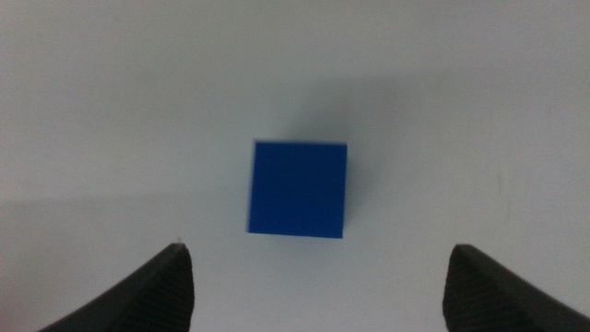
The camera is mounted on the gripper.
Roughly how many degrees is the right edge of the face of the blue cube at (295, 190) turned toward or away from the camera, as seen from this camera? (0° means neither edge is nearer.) 5 degrees toward.
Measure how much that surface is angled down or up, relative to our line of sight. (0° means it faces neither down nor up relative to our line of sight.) 4 degrees up.
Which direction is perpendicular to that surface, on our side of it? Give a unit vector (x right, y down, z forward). x=-0.08, y=-0.13, z=-0.99
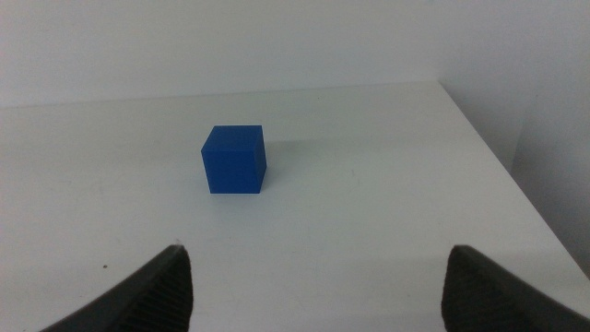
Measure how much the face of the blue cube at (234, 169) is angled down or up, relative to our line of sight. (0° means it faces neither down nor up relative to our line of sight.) 38 degrees down.
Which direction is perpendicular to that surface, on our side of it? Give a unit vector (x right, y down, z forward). x=-0.04, y=0.61, z=-0.79
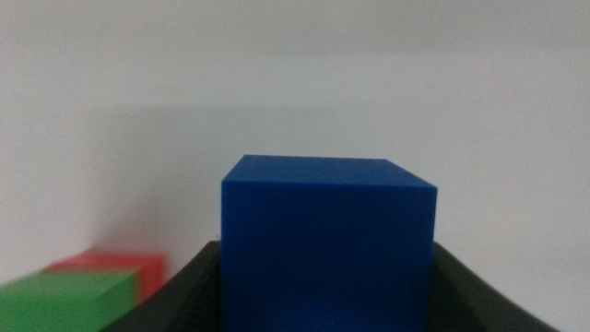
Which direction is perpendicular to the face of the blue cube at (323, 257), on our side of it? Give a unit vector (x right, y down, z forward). x=0.07, y=0.10, z=-0.99
